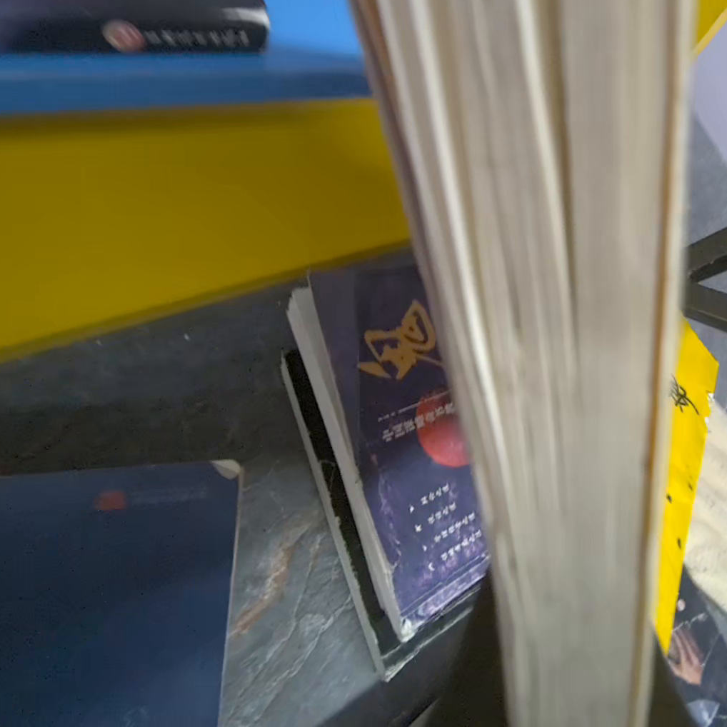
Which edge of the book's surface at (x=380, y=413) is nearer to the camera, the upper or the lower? Lower
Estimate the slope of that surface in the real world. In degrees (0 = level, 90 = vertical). 9°
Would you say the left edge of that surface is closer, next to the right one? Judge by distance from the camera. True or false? True
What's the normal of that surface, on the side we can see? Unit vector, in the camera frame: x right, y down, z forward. (0.28, -0.26, -0.92)
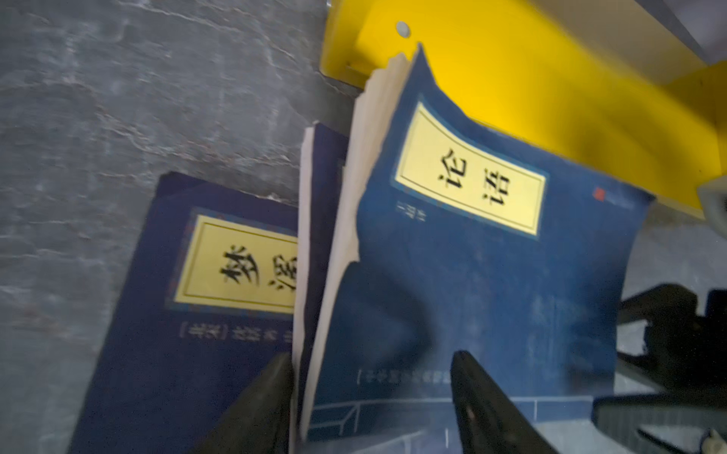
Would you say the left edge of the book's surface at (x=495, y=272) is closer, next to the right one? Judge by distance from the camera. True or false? True
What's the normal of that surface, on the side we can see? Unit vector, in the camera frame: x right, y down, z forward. (0.33, -0.04, -0.94)
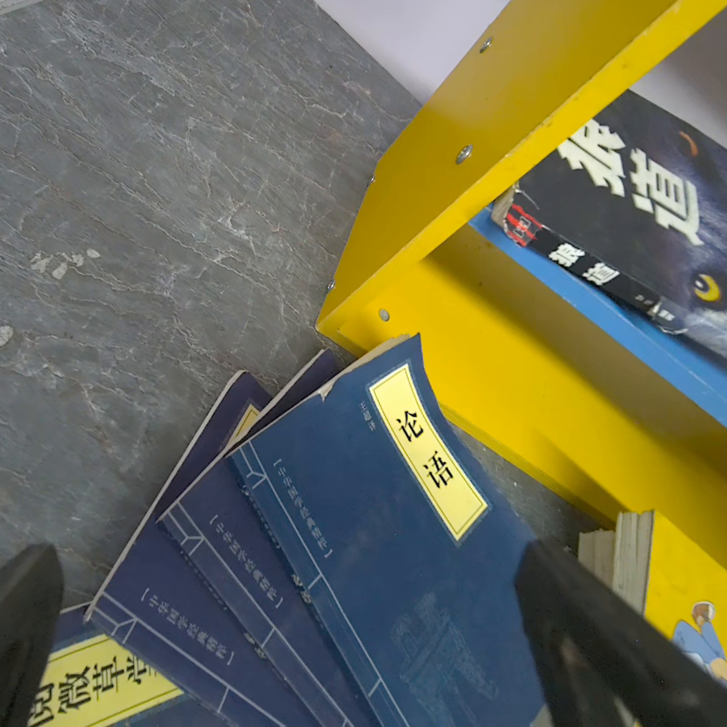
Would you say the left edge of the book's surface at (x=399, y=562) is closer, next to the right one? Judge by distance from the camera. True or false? True
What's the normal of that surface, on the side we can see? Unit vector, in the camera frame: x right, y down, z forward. (0.55, -0.33, -0.77)
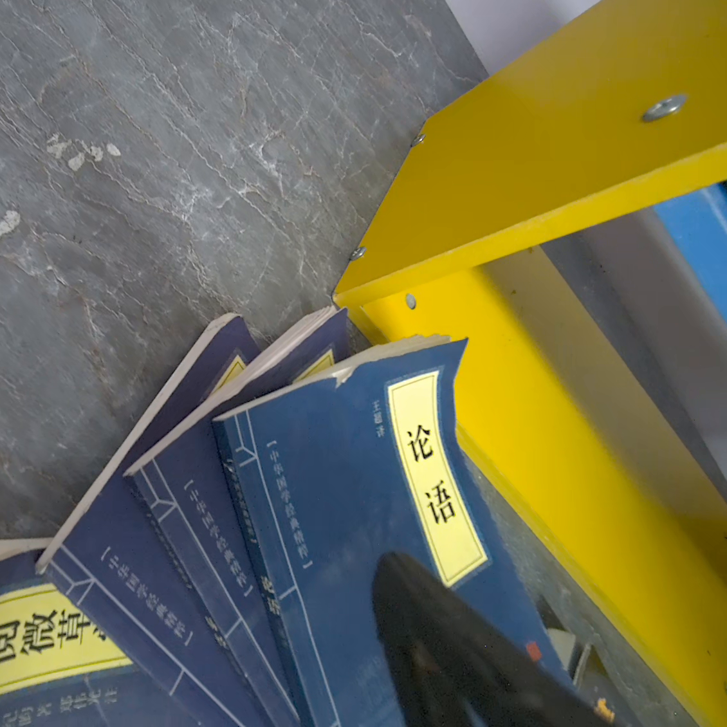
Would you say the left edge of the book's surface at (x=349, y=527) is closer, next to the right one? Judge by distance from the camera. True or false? True
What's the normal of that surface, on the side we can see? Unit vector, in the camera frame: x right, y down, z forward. (0.75, -0.12, -0.65)
